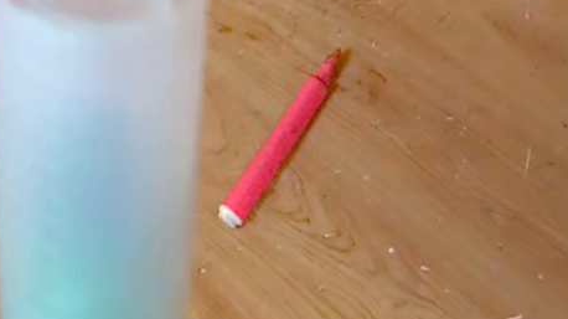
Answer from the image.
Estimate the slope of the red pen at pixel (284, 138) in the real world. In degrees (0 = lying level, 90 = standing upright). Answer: 1 degree
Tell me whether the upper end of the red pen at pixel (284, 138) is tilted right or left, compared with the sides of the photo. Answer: Right
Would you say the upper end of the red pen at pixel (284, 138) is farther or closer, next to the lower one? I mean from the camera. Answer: Farther
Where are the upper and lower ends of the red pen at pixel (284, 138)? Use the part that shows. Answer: (341, 51) and (226, 225)
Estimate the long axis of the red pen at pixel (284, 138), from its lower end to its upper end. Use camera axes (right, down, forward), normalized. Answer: x=0.55, y=-0.78, z=0.31
